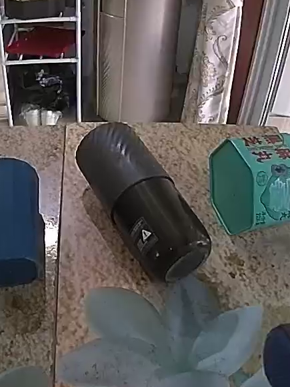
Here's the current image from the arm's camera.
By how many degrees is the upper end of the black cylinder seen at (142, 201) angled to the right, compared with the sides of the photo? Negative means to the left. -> -33
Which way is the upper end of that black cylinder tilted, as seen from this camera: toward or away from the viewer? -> away from the viewer
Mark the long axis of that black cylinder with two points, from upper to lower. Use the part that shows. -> (94, 128) and (188, 274)
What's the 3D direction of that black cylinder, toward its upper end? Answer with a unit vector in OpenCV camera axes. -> x=-0.48, y=-0.73, z=0.49
